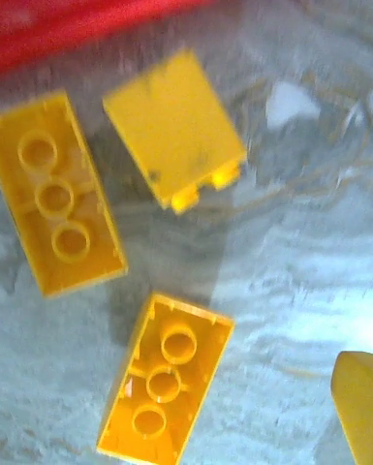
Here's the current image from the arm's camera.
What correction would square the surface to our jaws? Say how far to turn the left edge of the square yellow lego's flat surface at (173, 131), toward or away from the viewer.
0 degrees
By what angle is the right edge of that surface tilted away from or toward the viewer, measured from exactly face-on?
3 degrees away from the viewer
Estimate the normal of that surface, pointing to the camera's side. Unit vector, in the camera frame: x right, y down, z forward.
[0.09, 0.14, -0.99]
